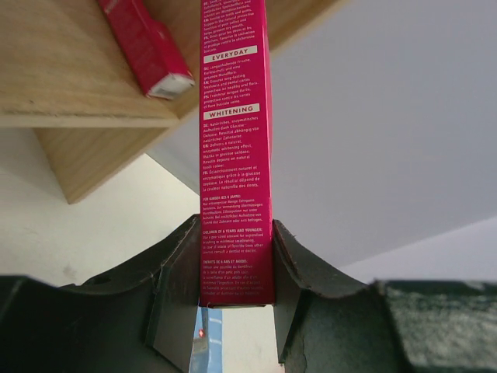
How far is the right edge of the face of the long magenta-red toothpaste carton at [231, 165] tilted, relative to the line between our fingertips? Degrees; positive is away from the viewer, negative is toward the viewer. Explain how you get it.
Normal (right, down, forward): [-0.23, -0.22, -0.95]
Line between the fingertips: [1.00, 0.01, -0.01]
Result: -13

